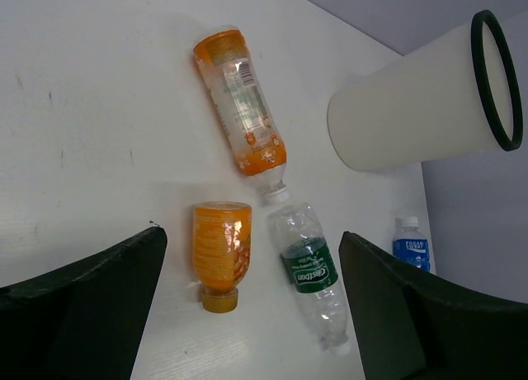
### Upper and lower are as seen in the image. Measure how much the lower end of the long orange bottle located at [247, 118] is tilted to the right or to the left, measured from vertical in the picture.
23° right.

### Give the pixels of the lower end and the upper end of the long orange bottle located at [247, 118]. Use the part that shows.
[279, 193] and [211, 34]

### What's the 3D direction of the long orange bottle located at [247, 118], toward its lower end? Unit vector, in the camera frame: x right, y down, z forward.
[0.39, 0.91, 0.15]

